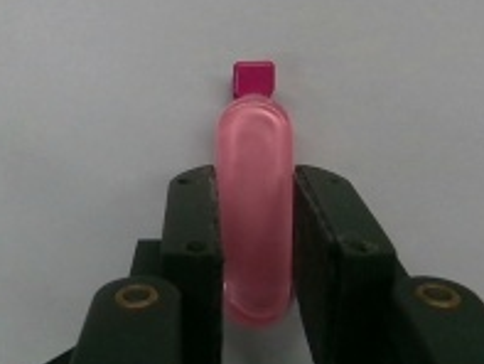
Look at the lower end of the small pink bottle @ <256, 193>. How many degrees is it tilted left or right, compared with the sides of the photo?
3 degrees right
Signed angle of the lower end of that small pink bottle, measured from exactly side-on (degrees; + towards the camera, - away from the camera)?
-4
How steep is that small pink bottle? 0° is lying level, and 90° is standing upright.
6 degrees
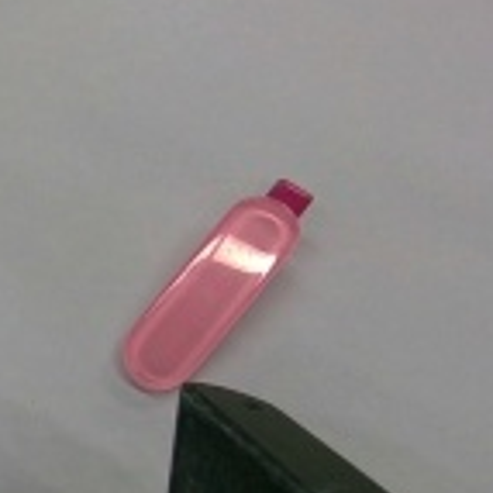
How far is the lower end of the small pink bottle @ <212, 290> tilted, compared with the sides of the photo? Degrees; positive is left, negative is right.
38
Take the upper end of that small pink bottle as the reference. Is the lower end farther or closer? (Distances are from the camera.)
closer
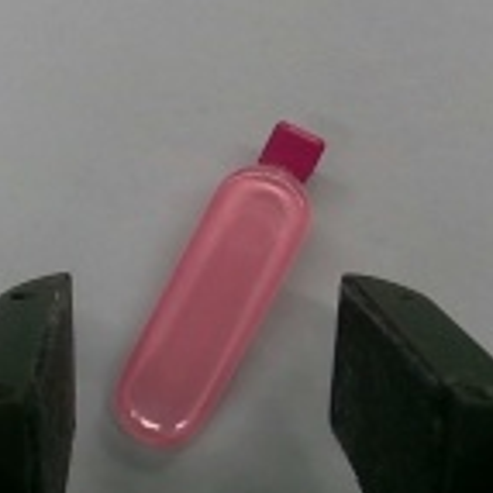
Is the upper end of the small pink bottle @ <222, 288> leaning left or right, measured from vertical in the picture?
right
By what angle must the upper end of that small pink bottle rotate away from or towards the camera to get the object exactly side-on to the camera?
turn it 4 degrees away from the camera
